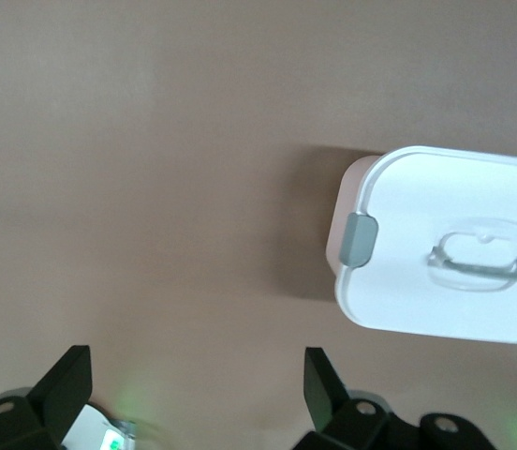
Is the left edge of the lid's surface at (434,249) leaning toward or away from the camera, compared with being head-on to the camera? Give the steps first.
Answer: Normal (right, down, forward): [0.13, 0.28, -0.95]
Result: Toward the camera.
